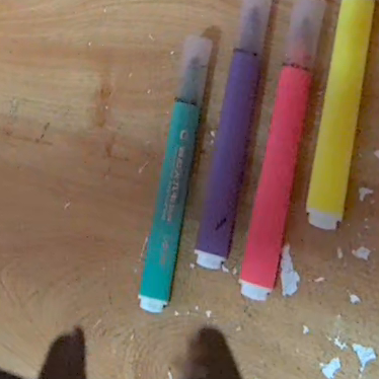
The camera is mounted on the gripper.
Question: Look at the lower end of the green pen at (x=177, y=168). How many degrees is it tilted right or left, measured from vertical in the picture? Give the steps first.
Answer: Ends: lower (x=151, y=312); upper (x=201, y=36)
Result: 10 deg left.

